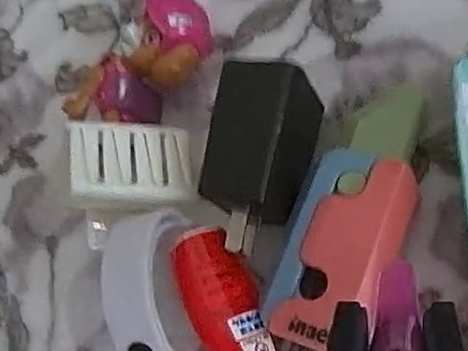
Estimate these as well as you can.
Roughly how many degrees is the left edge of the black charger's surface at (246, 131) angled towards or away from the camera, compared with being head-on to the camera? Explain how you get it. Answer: Normal (right, down, forward): [-0.41, -0.27, -0.87]
Result: 24 deg away
